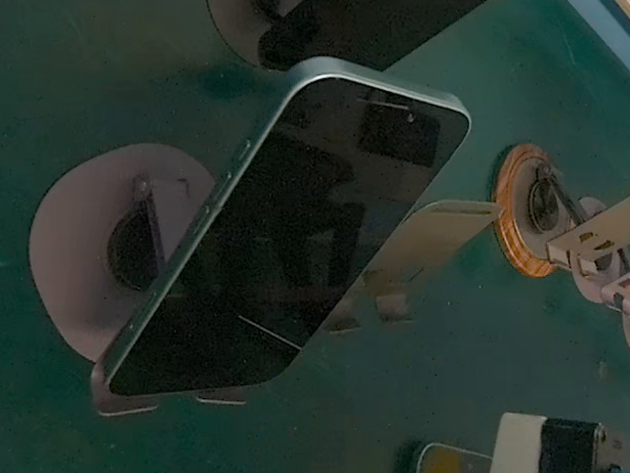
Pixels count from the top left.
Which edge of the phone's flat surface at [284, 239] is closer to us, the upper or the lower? upper
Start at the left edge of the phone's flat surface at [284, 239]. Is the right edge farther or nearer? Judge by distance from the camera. farther
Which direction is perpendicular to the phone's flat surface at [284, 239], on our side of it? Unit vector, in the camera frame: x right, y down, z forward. x=0.28, y=0.75, z=-0.60
